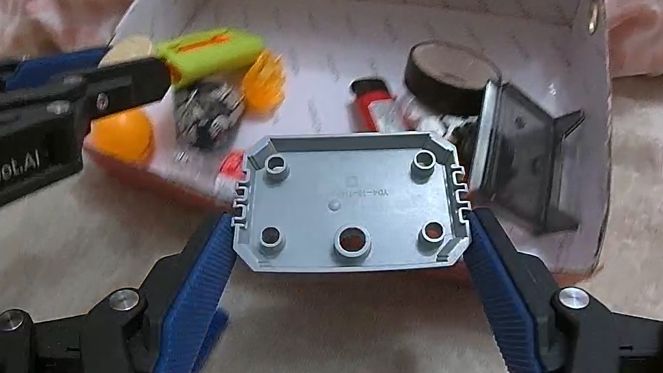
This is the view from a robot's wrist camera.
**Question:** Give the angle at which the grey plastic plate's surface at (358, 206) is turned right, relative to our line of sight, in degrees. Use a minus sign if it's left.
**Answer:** -1

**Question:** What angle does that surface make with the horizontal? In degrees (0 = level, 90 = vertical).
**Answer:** 11 deg

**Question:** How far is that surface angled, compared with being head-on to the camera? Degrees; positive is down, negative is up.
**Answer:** -24

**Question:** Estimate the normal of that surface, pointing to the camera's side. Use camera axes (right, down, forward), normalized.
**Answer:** [-0.06, -0.45, -0.89]

